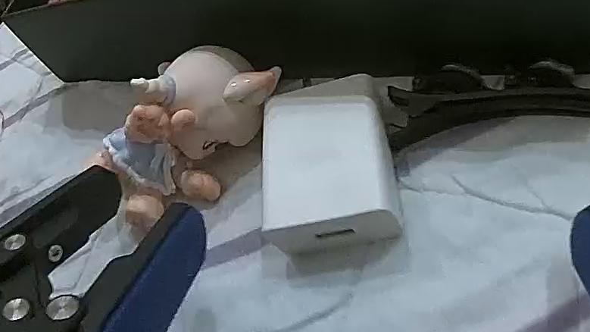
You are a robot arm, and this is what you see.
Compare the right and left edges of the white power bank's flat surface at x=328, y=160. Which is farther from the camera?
Left.
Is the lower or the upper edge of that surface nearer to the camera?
Lower.
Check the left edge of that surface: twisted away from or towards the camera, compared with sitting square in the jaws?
Away.
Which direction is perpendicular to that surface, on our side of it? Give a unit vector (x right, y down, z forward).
[-0.36, -0.46, -0.81]
